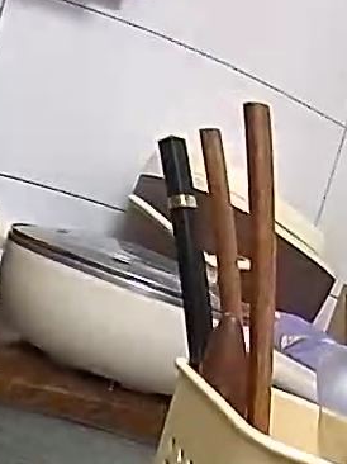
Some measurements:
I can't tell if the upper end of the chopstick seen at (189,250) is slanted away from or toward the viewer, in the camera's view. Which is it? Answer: Away from the viewer
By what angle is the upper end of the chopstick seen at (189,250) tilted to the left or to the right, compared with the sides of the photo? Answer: 8 degrees to the left
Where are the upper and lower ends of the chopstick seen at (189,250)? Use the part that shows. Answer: (169,136) and (203,366)
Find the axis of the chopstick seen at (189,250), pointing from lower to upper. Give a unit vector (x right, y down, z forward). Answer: [-0.10, -0.98, 0.18]
